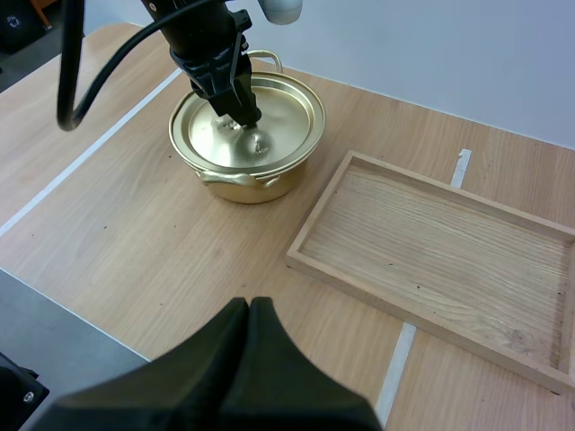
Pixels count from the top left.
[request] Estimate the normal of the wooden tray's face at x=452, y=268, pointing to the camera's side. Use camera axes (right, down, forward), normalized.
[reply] x=-0.04, y=-0.55, z=-0.83
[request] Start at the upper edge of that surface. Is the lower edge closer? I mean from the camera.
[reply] yep
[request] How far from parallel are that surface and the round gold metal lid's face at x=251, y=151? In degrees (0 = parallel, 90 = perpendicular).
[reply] 1°
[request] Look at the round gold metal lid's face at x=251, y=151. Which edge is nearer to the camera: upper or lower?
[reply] lower
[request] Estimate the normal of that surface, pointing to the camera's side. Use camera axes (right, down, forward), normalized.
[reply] x=-0.04, y=-0.56, z=-0.83
